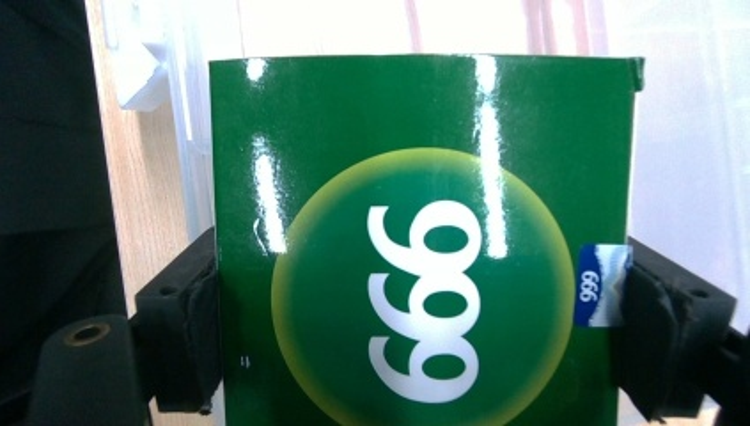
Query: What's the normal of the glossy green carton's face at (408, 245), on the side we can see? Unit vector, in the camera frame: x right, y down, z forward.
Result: [0.00, 0.11, -0.99]
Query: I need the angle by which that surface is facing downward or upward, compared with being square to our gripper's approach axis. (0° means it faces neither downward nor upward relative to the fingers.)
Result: Up by 12°.
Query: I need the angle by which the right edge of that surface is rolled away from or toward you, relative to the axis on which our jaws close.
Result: 0°.
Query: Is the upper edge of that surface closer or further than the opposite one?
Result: Closer.
